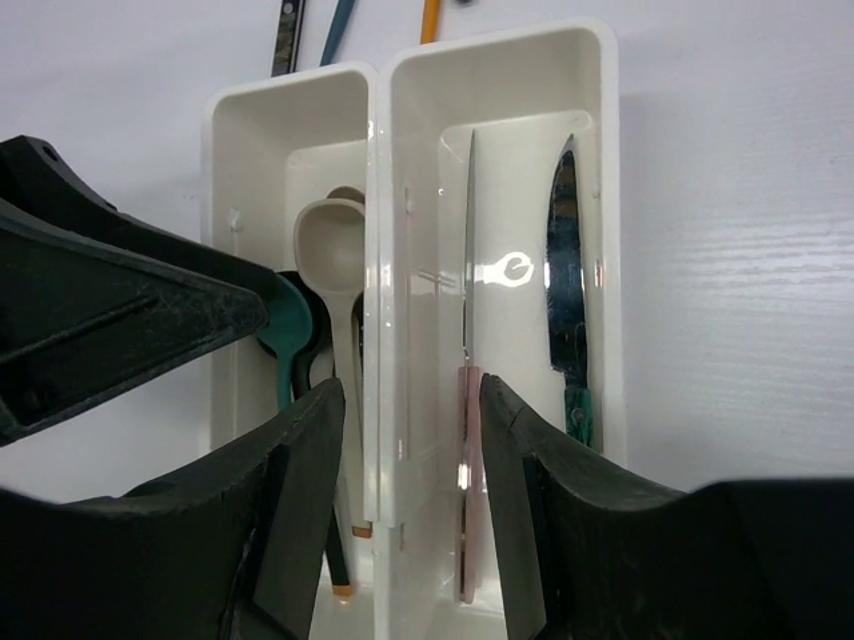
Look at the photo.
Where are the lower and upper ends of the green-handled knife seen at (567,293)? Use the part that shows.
(576,446) and (558,138)
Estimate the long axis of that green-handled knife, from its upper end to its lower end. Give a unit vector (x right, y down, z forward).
(0.04, 1.00, -0.08)
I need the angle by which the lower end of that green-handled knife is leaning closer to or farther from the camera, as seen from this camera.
Closer by 7°
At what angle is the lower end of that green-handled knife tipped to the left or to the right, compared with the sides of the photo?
Right by 3°
